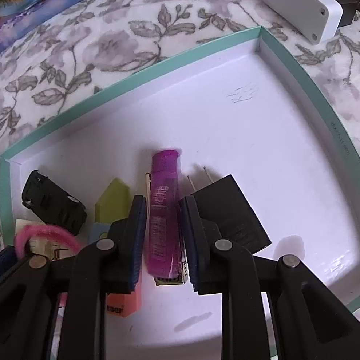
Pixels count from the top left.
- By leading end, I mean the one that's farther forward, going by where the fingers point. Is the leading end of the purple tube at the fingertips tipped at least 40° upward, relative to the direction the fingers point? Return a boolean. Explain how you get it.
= Ends: upper <164, 149>; lower <162, 278>
Axis, lower to upper (right, down, forward): (-0.01, -0.97, 0.24)
Fingers: (-0.08, -0.41, 0.91)
Result: true
